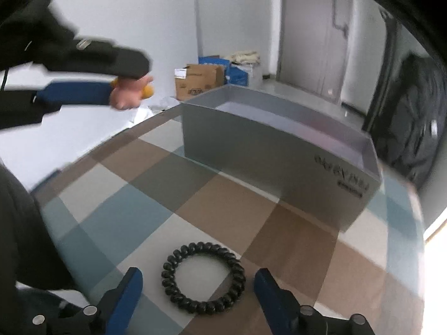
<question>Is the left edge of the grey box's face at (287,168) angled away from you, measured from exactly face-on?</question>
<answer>yes</answer>
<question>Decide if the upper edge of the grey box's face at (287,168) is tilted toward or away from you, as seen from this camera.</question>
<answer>toward</answer>
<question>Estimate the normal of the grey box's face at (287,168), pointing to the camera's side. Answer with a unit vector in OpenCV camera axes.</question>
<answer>[-0.51, 0.49, -0.71]</answer>
